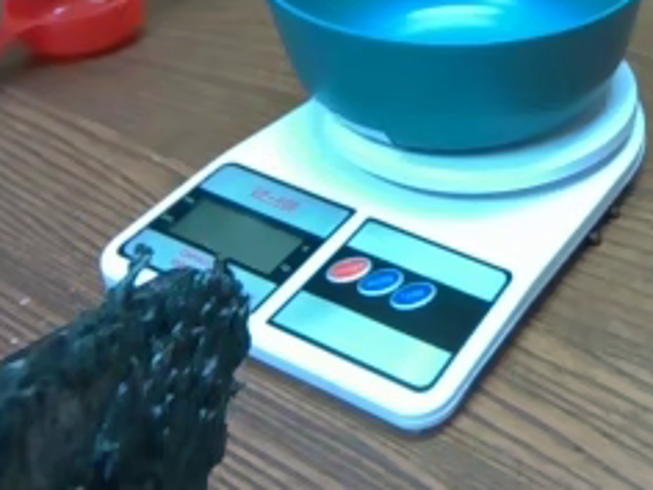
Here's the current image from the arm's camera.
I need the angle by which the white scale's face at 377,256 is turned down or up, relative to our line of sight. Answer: Up by 44 degrees
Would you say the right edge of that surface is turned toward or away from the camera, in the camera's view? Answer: Toward
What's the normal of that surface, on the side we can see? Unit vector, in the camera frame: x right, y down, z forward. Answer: [-0.16, -0.70, -0.70]
